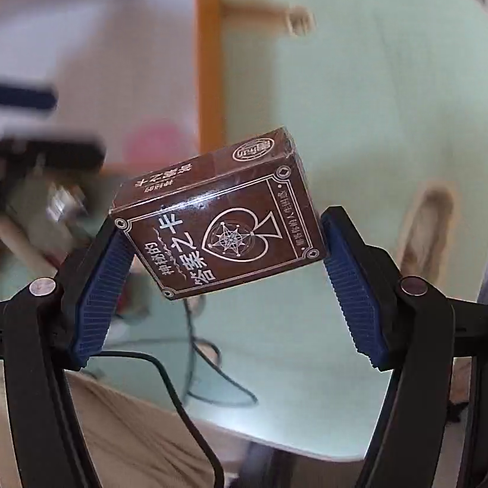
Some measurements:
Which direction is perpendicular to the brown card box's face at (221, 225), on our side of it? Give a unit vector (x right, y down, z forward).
[0.00, 0.62, -0.78]

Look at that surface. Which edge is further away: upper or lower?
lower

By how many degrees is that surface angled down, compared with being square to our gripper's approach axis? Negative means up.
4

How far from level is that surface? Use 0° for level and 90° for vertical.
25°

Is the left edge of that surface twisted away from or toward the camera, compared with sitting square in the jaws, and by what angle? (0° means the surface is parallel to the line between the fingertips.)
away by 2°

